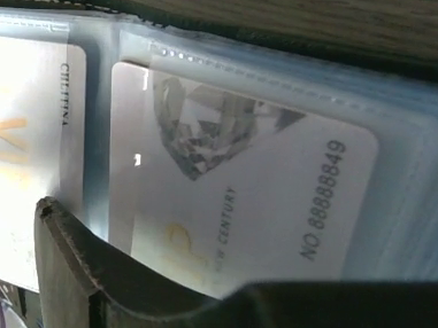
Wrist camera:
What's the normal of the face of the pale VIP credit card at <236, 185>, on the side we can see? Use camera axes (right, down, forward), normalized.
[-0.48, 0.32, -0.81]
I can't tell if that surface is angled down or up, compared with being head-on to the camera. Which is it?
Down.
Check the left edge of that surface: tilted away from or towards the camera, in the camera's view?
Away.
